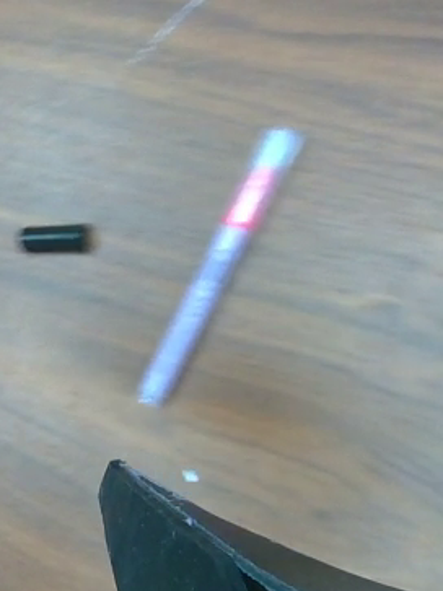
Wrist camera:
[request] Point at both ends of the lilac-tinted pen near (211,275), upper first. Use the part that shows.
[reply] (286,128) and (145,404)
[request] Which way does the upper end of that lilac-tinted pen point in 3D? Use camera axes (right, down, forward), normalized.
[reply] x=0.42, y=-0.91, z=0.03
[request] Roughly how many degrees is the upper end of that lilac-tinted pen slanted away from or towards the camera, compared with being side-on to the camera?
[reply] away from the camera by 3°
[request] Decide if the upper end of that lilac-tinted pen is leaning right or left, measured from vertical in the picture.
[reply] right
